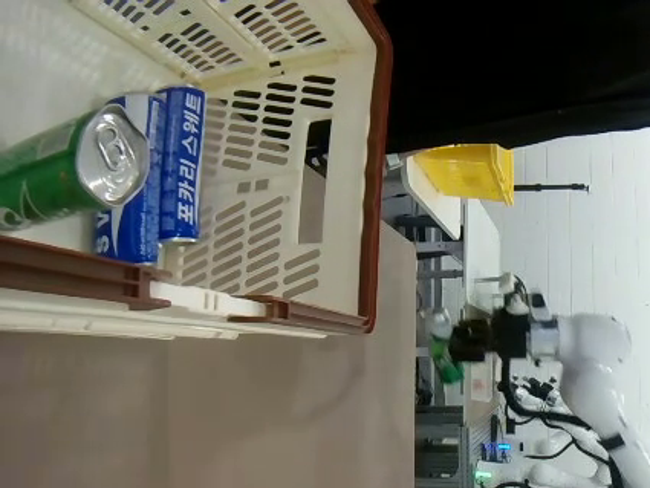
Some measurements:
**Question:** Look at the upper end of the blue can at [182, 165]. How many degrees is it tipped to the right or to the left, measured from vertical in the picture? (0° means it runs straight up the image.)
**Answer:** 3 degrees to the right

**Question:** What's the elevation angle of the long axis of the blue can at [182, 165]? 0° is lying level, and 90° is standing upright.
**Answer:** 1 degree

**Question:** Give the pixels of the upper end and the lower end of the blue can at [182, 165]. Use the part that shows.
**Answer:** [188, 86] and [179, 244]

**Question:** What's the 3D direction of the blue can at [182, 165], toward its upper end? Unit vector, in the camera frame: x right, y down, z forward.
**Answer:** [-0.01, -1.00, 0.07]

